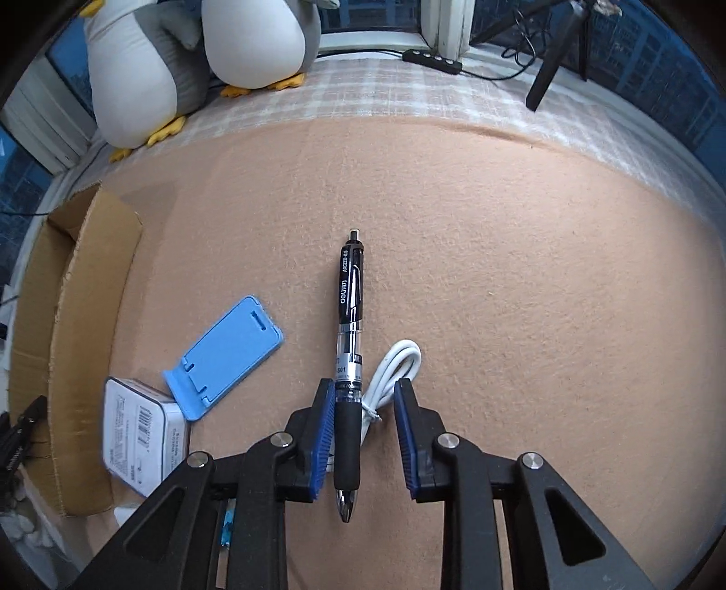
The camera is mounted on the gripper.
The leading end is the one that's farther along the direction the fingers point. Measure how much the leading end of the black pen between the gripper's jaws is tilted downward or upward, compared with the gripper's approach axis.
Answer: 56 degrees up
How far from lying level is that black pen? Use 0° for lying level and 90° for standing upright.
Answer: 5 degrees
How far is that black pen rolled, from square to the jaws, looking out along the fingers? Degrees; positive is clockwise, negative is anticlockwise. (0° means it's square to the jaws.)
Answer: 1
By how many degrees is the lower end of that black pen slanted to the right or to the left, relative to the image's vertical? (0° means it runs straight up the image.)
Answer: 1 degree left
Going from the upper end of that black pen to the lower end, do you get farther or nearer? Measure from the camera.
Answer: nearer
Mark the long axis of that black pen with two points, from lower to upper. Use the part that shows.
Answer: 347,522 and 354,228
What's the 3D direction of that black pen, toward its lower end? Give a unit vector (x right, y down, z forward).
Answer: [-0.01, 0.91, -0.40]
